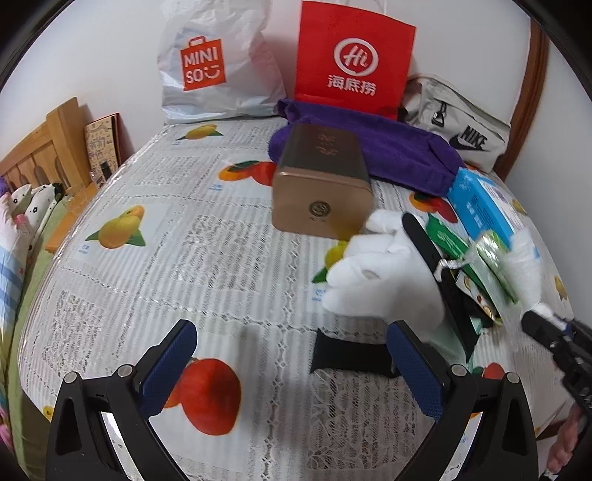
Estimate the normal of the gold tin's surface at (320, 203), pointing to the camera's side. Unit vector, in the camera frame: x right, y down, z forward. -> x=-0.10, y=0.71, z=-0.69
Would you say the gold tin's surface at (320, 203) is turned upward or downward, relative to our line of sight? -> downward
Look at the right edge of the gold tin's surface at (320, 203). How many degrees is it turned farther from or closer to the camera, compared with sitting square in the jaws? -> 7° closer to the camera
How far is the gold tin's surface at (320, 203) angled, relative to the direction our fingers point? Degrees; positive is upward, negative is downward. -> -35
